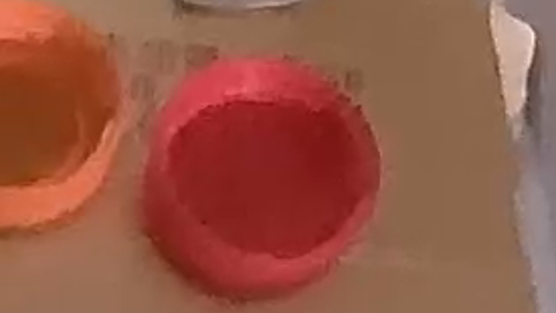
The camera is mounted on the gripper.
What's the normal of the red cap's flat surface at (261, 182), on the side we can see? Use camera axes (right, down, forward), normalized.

x=0.11, y=-0.55, z=-0.83

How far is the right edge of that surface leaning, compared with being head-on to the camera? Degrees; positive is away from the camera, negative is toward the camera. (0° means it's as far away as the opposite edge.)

7

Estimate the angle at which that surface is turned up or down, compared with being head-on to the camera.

up by 32°

